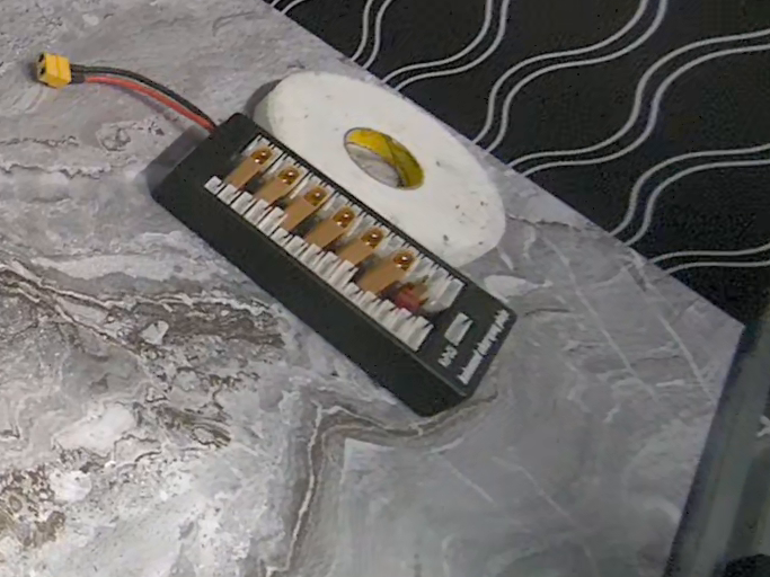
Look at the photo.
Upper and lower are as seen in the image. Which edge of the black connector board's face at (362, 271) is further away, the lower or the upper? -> The upper edge.
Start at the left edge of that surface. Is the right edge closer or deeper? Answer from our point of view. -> Deeper.
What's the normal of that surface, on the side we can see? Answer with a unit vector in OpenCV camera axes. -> [0.65, -0.53, -0.54]
